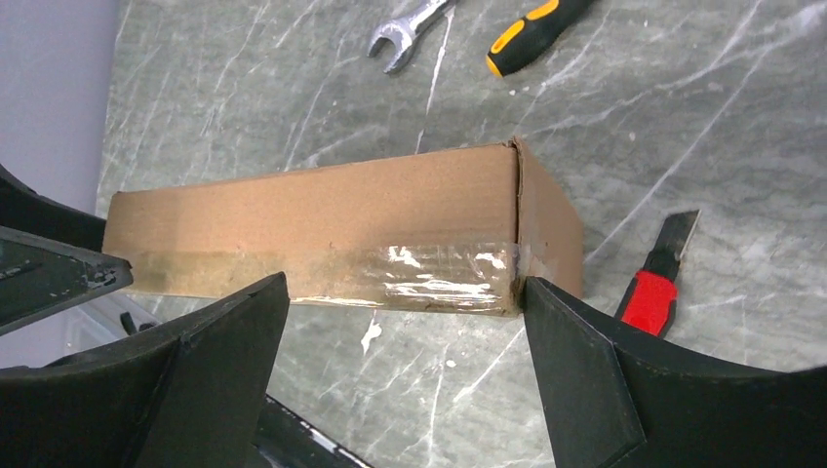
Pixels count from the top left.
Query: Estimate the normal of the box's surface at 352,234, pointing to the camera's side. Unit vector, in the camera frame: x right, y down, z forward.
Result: (-0.46, -0.19, -0.87)
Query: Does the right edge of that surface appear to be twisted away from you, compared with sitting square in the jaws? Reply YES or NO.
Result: NO
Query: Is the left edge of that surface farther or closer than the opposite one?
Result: farther
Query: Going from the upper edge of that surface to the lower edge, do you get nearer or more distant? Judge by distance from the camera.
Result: nearer
